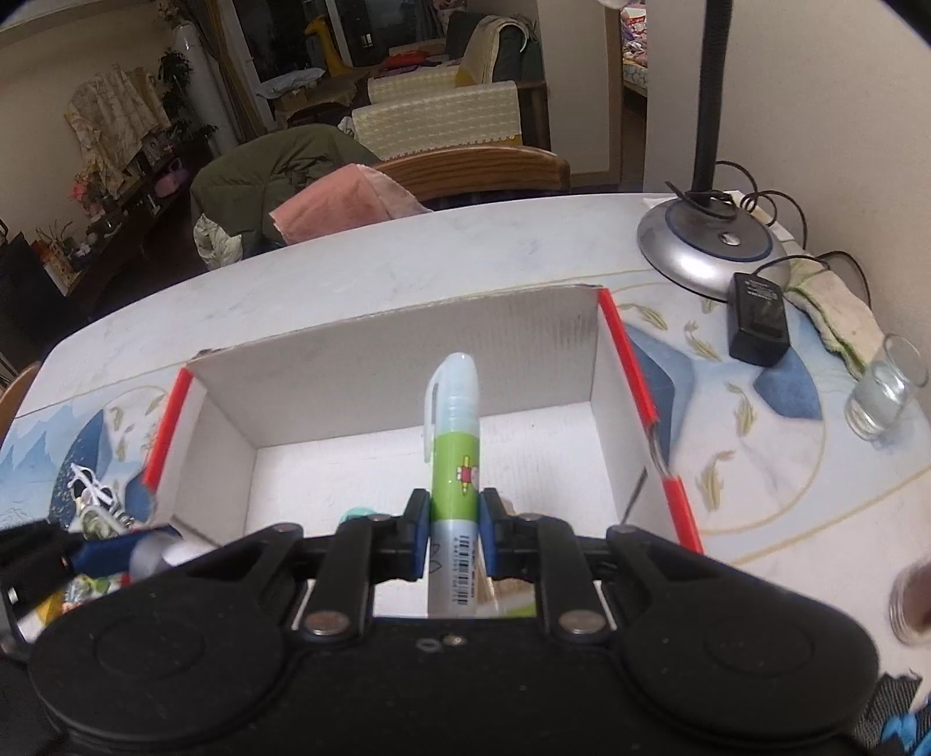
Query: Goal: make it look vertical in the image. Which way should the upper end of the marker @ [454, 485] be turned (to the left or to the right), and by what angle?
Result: 0 deg
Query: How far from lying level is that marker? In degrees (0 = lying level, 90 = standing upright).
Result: 3 deg
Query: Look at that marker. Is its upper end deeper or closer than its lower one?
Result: Deeper
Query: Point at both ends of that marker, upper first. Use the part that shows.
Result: [453, 352] and [455, 617]
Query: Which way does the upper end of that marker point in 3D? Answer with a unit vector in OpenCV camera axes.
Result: x=-0.02, y=-0.81, z=0.58
